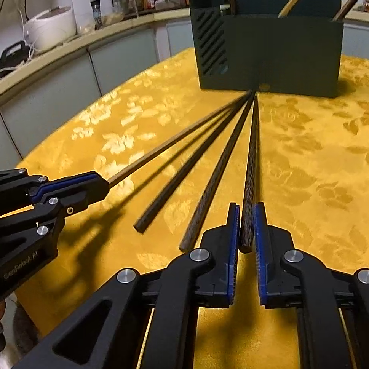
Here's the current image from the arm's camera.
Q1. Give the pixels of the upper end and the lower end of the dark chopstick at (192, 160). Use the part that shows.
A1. (251, 92) and (137, 231)

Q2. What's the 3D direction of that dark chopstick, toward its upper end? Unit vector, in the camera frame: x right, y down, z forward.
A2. x=0.51, y=-0.67, z=0.54

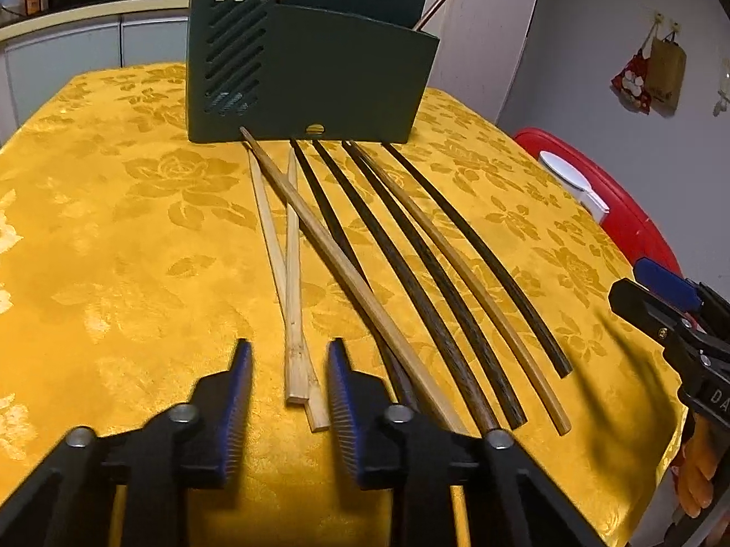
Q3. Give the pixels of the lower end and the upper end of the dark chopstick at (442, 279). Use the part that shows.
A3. (520, 426) and (344, 142)

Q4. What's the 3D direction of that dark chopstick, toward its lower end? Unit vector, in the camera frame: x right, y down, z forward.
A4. x=0.36, y=0.72, z=-0.59

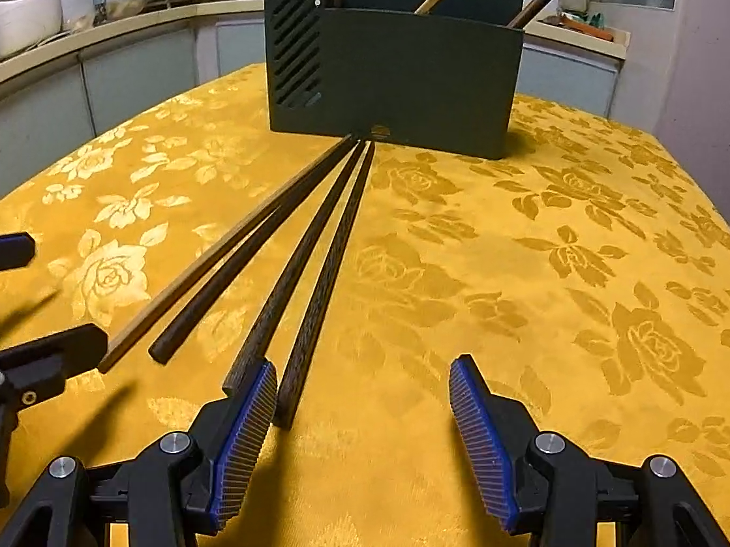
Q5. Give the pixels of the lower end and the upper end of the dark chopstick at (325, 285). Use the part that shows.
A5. (278, 427) and (374, 144)

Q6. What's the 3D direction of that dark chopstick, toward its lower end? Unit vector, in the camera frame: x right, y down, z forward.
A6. x=-0.15, y=0.63, z=-0.77

